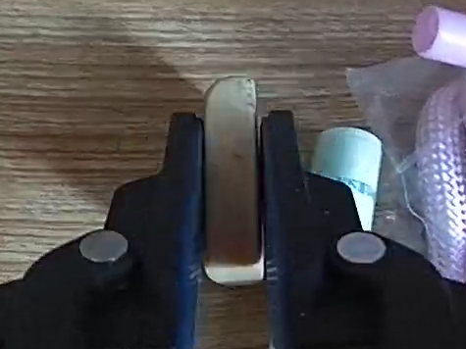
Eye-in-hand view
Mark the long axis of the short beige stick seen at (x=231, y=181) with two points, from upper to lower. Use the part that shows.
(x=229, y=76) and (x=234, y=285)

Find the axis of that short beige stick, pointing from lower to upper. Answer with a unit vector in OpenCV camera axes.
[-0.02, -0.86, 0.52]

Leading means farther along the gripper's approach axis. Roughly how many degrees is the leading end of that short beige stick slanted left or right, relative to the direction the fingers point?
Left by 1 degree.

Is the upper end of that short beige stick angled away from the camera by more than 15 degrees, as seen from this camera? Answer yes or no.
Yes.

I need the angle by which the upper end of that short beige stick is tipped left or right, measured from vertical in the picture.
Left by 1 degree.

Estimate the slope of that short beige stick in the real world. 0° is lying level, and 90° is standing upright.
13 degrees.

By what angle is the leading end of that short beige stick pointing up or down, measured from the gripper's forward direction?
Up by 25 degrees.

